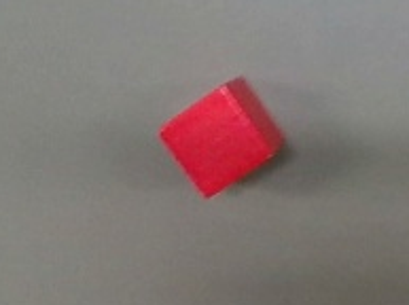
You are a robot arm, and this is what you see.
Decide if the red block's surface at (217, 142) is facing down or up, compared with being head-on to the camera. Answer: Down.
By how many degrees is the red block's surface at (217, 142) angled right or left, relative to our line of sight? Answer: 13° left.
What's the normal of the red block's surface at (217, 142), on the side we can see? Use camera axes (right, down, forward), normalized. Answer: [-0.23, 0.23, -0.95]
